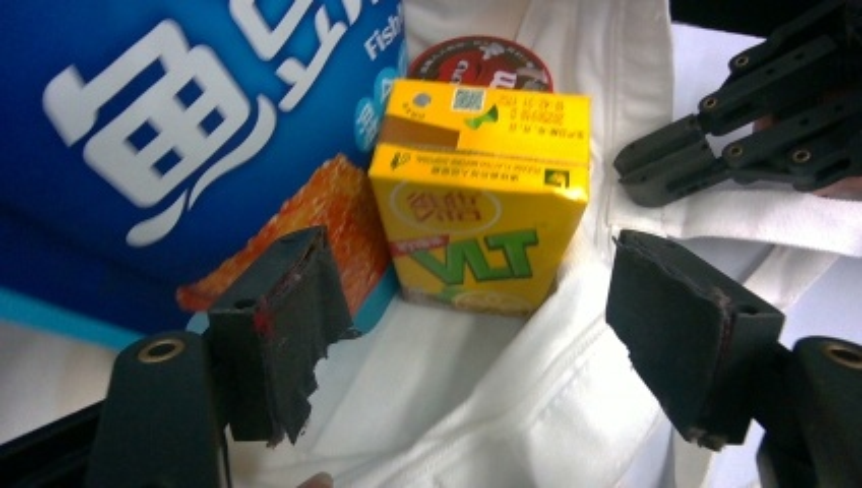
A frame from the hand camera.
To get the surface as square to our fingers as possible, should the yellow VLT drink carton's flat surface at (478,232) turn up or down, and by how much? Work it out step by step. Normal (right, down, forward): x=-0.17, y=0.86, z=-0.48
Fingers: x=0.00, y=-0.30, z=0.95
Result: Turn it 43 deg up
